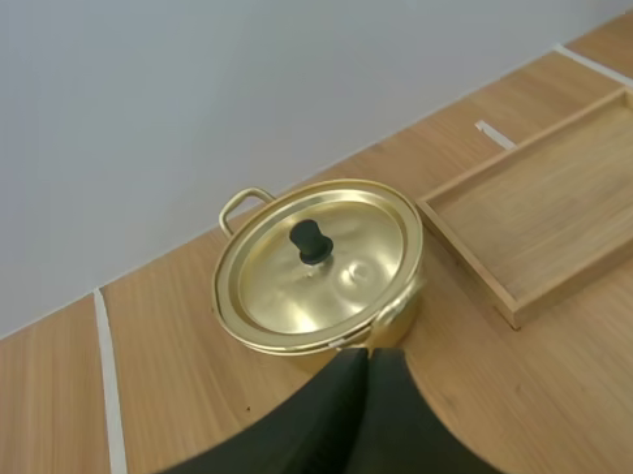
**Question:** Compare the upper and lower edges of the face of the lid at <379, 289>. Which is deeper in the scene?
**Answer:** upper

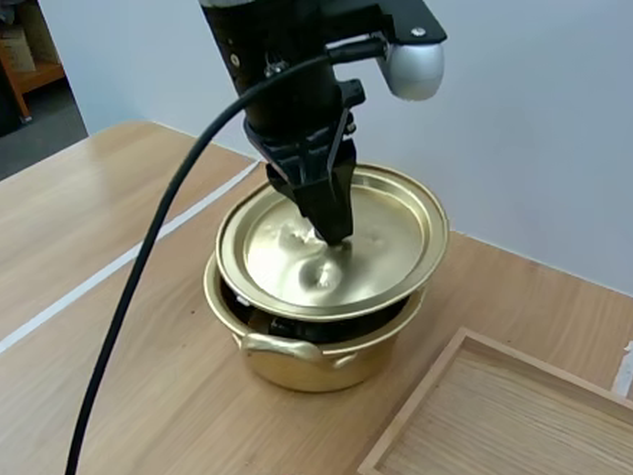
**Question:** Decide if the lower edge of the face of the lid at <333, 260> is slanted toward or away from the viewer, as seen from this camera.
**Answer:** toward

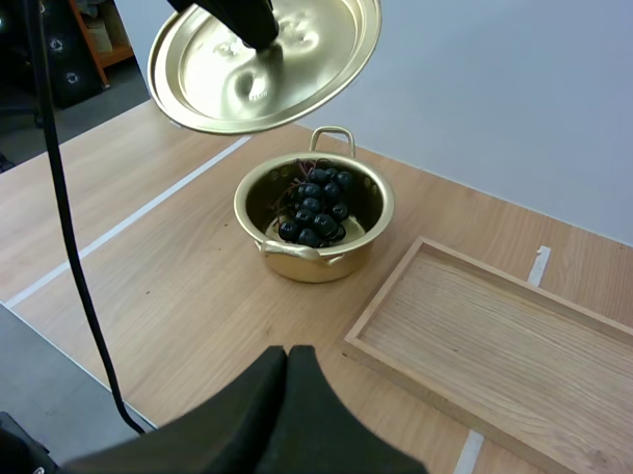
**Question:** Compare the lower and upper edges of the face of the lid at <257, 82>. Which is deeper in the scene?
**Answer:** upper

